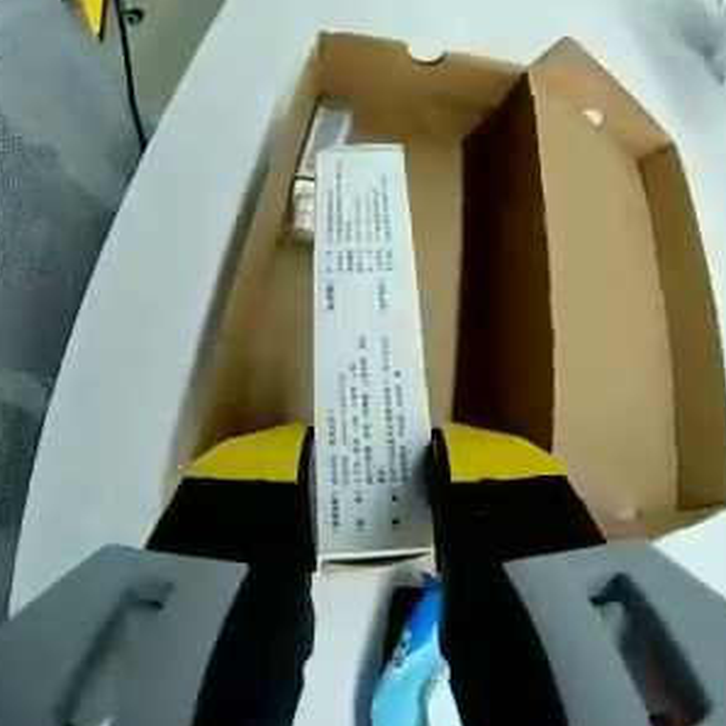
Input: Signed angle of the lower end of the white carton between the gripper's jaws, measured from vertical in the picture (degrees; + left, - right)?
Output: -2
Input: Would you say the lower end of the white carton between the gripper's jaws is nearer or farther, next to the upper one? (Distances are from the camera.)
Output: Nearer.
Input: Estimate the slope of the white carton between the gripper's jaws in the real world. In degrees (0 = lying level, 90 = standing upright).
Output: 0 deg.
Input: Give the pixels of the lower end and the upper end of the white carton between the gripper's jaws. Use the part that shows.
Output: <373, 561> and <360, 145>
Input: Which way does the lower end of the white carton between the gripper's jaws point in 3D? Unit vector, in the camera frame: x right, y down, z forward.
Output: (0.02, 0.95, -0.30)
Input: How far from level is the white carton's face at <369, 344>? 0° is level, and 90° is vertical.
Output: 5 deg.
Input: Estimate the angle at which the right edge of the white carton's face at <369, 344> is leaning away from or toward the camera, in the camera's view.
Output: Away by 1 deg.
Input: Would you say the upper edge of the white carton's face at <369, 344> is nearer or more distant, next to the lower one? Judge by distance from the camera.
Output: More distant.
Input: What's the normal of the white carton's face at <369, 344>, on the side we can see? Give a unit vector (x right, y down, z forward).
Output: (0.01, -0.30, -0.95)
